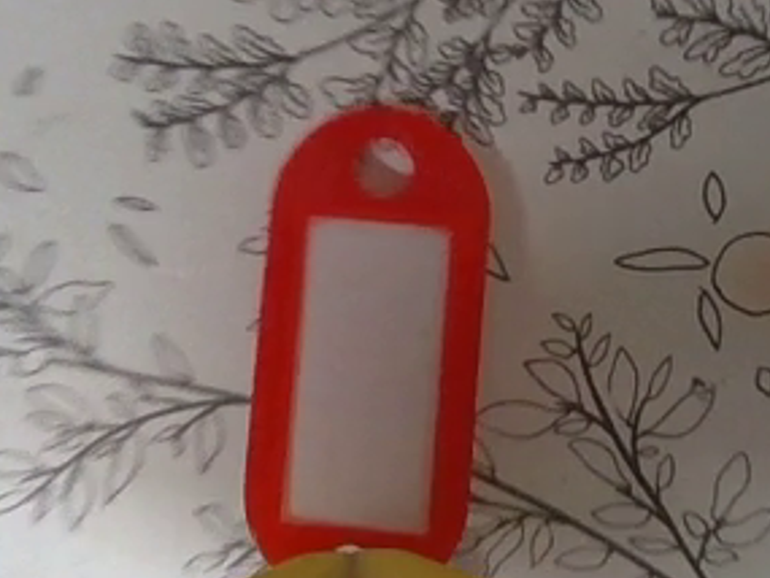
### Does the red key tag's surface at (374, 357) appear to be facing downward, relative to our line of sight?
yes

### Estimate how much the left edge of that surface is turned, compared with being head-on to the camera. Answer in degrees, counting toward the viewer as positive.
0

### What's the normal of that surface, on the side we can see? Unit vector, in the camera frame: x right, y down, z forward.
x=0.01, y=0.11, z=-0.99

